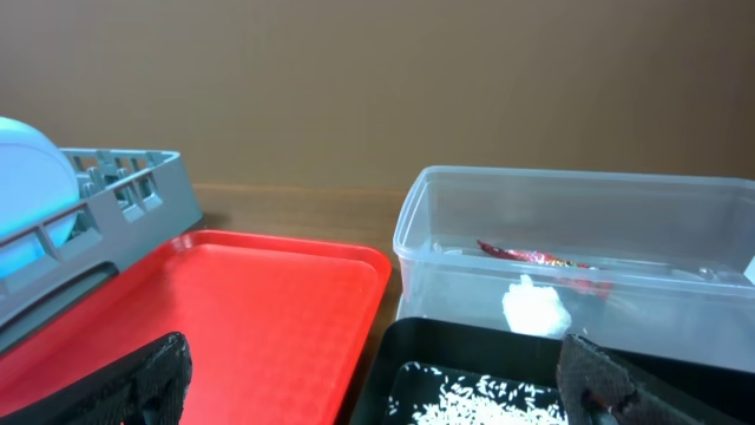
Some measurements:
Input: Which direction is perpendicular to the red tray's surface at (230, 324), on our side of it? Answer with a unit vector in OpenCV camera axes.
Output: x=-0.05, y=-0.89, z=-0.46
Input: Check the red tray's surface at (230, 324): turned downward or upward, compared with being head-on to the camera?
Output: Up
